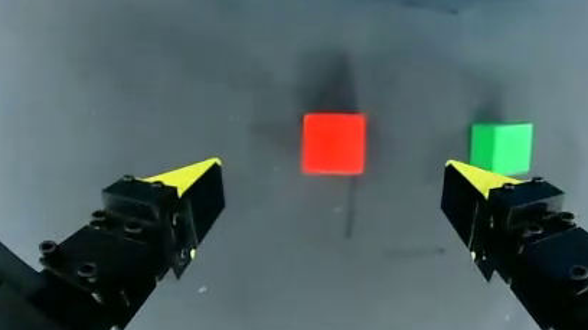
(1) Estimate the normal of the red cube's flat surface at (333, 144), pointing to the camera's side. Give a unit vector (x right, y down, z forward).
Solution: x=-0.11, y=0.20, z=-0.97
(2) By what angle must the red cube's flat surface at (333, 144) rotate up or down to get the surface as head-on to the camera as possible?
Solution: turn it up by 8 degrees
